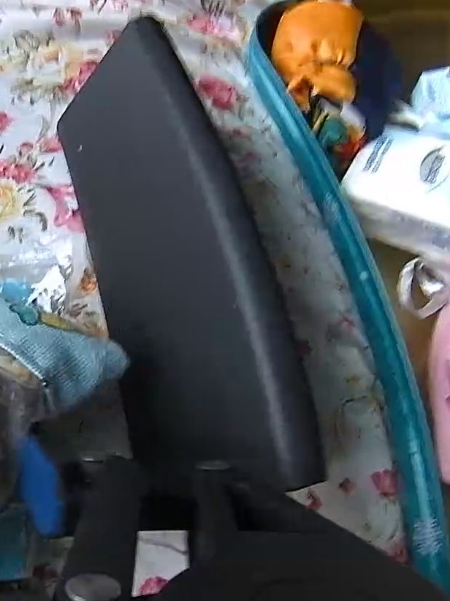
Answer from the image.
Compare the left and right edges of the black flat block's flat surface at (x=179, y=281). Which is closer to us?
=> Right
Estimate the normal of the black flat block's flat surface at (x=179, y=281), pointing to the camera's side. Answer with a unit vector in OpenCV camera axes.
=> (-0.65, -0.04, -0.76)
